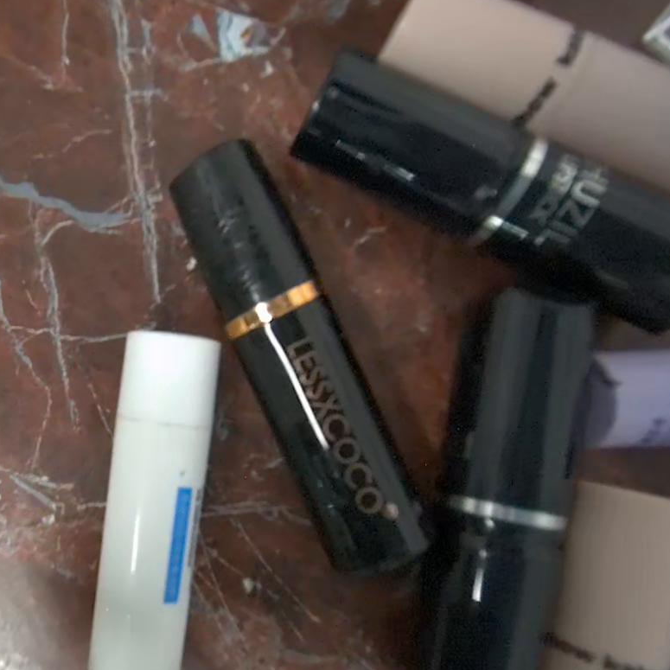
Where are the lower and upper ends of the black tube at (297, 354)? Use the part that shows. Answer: (390, 570) and (210, 150)
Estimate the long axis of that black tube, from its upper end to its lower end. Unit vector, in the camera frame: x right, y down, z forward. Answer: [0.41, 0.91, 0.01]
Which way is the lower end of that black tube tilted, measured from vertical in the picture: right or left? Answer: Right
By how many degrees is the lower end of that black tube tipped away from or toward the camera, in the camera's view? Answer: 1 deg away
